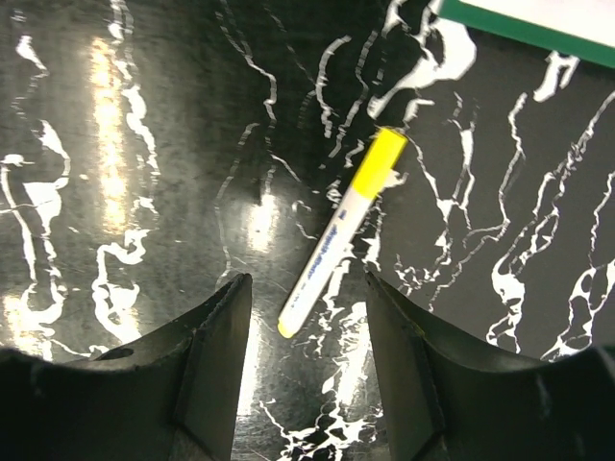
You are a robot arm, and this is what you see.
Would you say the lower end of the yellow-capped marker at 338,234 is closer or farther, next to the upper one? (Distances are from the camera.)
Farther
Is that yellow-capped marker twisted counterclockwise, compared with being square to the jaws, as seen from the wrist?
No
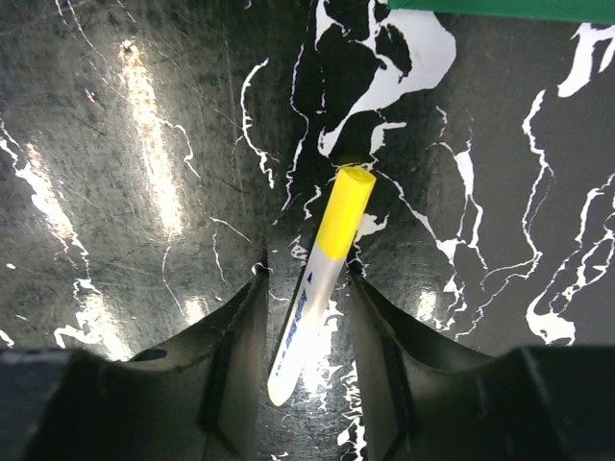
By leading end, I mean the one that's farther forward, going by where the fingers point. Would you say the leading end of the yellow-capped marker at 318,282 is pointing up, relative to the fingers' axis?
Yes
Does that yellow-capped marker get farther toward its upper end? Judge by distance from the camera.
No
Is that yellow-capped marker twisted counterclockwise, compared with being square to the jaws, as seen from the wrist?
No
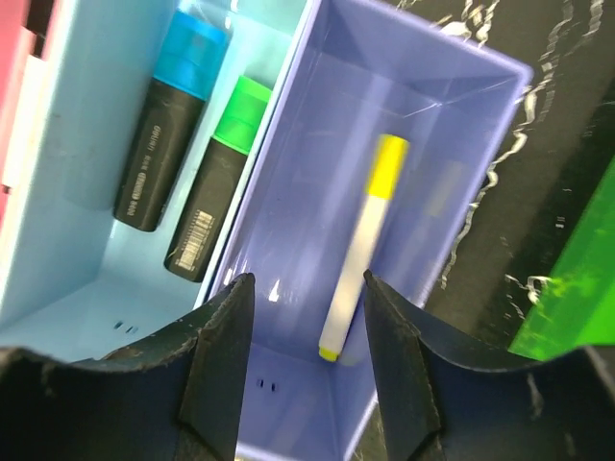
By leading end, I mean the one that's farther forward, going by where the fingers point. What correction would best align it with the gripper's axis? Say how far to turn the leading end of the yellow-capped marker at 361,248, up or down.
Turn it 51 deg down
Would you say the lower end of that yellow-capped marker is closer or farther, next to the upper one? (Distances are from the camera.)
Farther
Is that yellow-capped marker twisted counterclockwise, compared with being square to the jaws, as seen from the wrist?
No
